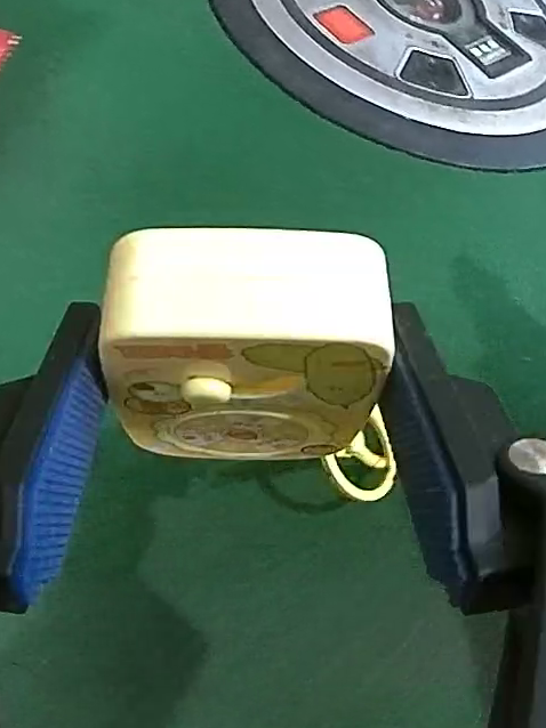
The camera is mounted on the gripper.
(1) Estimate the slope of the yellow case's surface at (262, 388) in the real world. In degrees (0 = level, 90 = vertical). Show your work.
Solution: Normal (right, down, forward): x=0.01, y=0.88, z=-0.48
Up: x=0.21, y=-0.41, z=-0.89
Result: 86 deg
